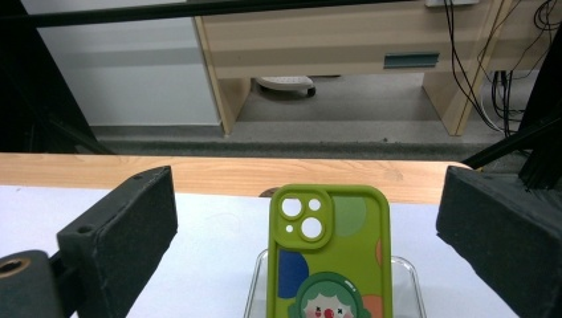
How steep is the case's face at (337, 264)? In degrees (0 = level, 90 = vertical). 48 deg.
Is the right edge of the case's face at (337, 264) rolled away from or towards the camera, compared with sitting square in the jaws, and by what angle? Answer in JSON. {"direction": "towards", "degrees": 9}
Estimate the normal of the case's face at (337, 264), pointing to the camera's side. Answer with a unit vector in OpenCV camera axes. (-0.15, -0.16, -0.98)
